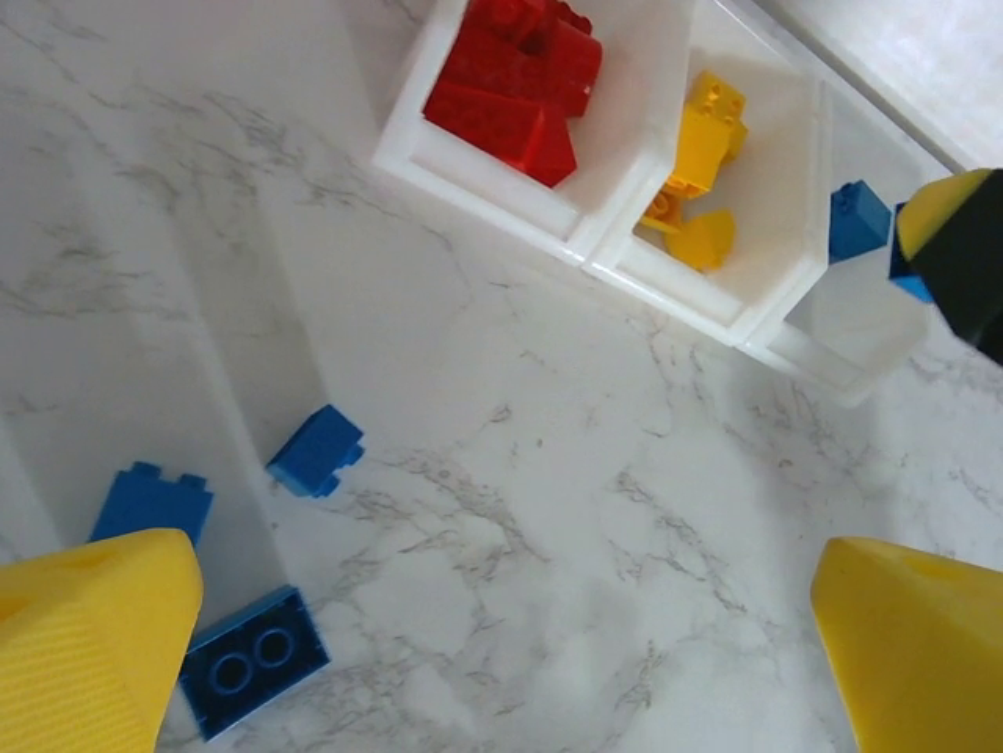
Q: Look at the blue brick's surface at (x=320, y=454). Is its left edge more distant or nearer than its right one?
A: nearer
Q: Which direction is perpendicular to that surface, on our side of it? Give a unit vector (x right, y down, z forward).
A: (0.48, -0.21, -0.85)
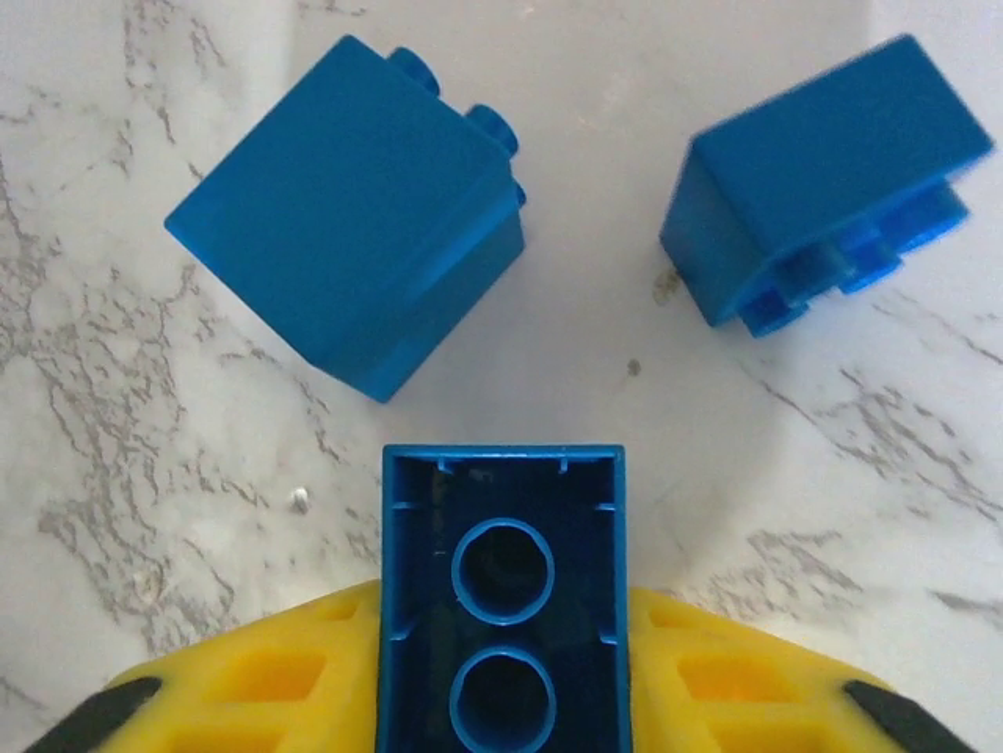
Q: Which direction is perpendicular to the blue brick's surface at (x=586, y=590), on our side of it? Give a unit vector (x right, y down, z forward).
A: (-0.16, -0.23, -0.96)
